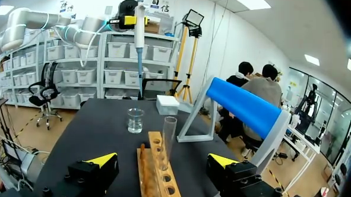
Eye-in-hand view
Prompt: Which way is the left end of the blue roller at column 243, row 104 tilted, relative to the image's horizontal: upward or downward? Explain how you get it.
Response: Ends: left column 211, row 83; right column 272, row 127
Result: upward

